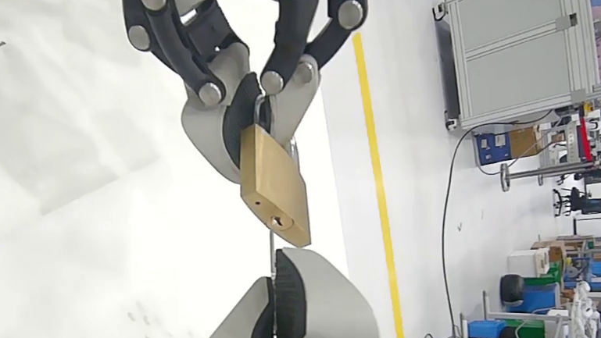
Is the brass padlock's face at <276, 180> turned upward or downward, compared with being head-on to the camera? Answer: up
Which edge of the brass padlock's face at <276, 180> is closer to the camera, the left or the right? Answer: left
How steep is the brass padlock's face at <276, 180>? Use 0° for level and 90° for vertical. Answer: 12 degrees
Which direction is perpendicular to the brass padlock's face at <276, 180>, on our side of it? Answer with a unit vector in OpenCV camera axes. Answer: (0.83, -0.32, -0.47)
